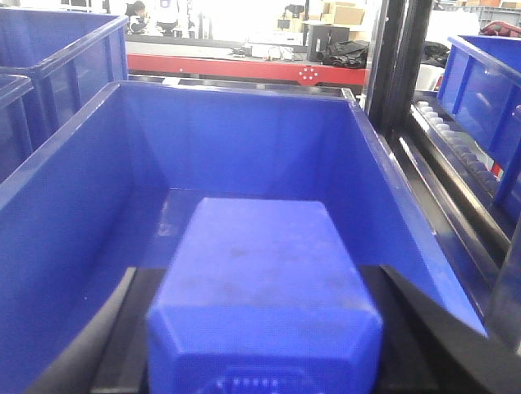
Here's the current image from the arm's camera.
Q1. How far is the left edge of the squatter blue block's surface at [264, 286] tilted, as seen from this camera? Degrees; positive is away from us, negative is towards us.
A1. -6

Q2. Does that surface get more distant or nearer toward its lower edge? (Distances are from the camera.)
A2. Nearer

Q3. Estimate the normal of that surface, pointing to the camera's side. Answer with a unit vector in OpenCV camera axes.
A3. (0.05, -0.92, -0.39)

